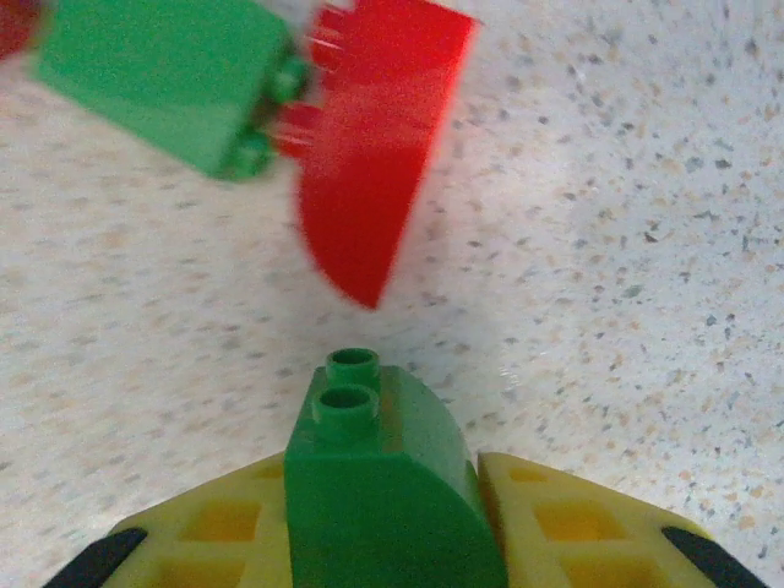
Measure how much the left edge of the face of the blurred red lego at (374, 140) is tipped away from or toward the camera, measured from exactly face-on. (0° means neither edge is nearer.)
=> 4 deg away
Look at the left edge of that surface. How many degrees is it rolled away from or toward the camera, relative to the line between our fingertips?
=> 1 deg away
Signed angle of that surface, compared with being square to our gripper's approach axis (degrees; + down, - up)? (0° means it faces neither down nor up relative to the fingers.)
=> -17
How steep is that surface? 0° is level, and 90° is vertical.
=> 4 deg
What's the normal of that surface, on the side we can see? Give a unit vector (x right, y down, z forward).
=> [-0.04, 0.15, -0.99]
